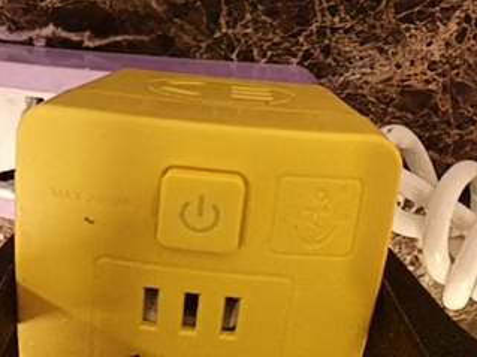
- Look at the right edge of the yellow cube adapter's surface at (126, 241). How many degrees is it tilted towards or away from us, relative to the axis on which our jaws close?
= Towards by 5 degrees.
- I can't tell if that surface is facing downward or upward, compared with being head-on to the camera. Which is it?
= Down.
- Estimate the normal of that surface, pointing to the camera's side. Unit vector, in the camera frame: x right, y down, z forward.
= x=0.00, y=0.32, z=-0.95
